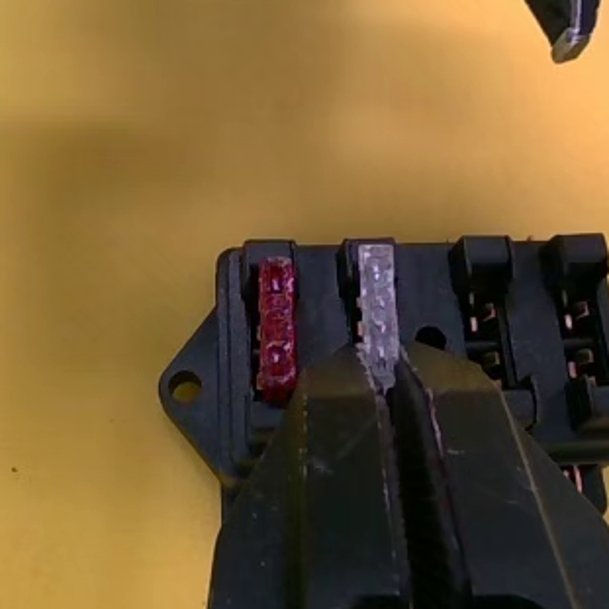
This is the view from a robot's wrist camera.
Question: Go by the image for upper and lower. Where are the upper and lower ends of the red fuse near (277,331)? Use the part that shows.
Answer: (276,259) and (277,404)

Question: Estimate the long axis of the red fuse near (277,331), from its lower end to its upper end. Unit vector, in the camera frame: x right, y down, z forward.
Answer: x=-0.01, y=-0.96, z=0.27

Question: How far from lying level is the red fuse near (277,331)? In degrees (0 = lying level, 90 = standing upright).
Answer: 7°

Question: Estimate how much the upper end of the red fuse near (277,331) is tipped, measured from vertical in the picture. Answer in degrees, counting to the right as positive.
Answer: 0

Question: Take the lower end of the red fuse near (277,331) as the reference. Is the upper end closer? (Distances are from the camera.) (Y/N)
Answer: N

